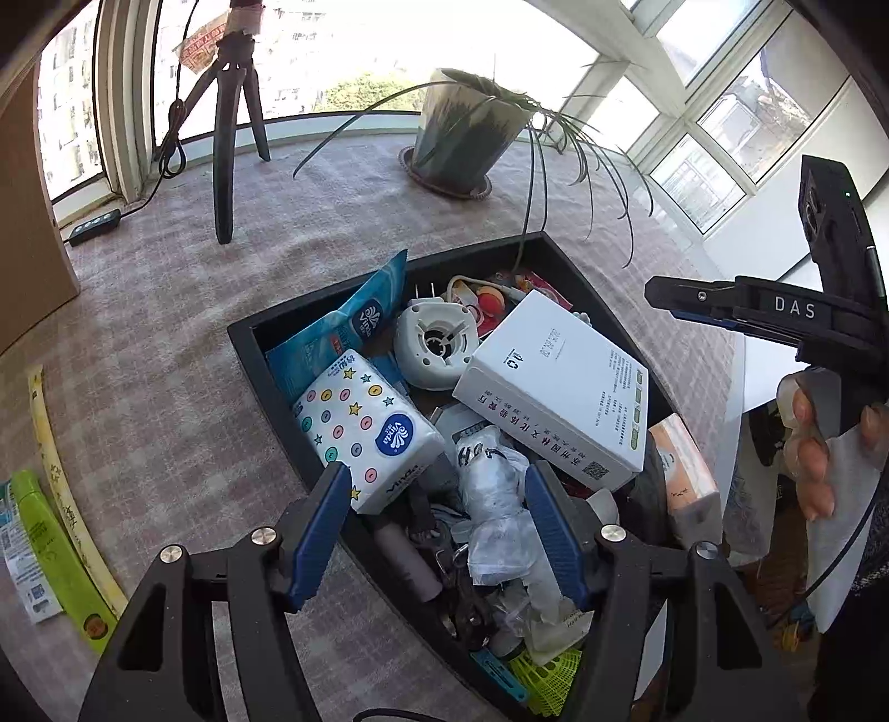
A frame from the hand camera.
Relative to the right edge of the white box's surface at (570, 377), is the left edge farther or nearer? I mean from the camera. nearer
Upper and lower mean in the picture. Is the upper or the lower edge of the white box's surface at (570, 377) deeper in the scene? upper
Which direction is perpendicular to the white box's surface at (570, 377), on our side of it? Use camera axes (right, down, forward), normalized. [0.30, -0.68, -0.67]
